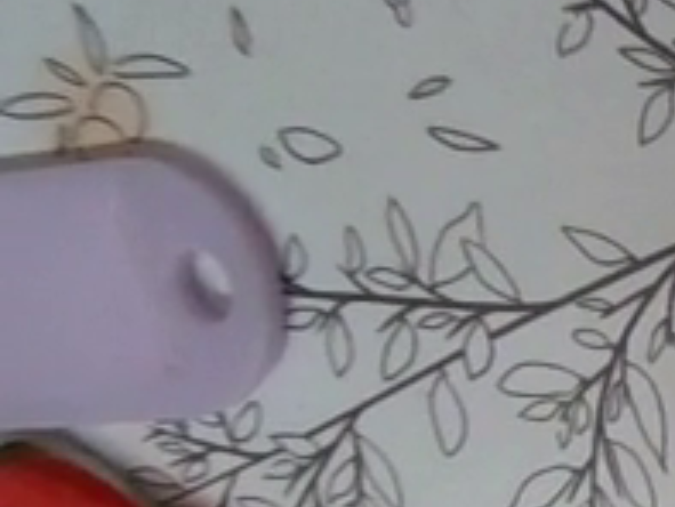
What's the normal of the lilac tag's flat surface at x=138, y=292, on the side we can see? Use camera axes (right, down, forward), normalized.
(-0.65, 0.26, -0.71)
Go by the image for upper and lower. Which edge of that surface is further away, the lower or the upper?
lower
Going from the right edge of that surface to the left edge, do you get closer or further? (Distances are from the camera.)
further
